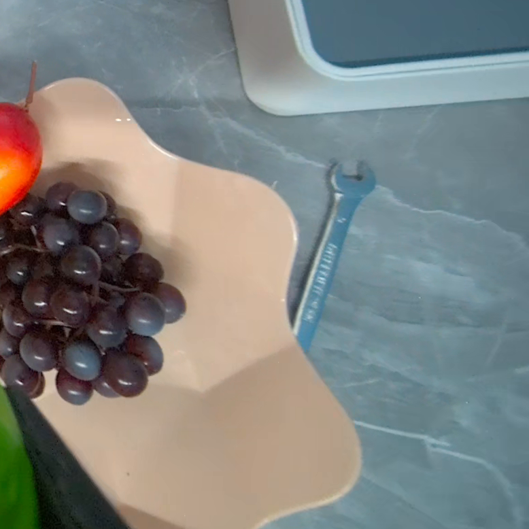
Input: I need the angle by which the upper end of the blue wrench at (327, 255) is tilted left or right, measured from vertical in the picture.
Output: 18° right
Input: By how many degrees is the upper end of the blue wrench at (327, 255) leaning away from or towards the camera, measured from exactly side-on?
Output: 10° away
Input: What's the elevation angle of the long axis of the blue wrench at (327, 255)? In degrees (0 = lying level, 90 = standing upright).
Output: 2°
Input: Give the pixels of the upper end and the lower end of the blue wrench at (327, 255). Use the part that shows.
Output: (358, 160) and (297, 347)
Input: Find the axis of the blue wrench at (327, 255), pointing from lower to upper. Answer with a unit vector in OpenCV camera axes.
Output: (0.31, -0.94, 0.12)
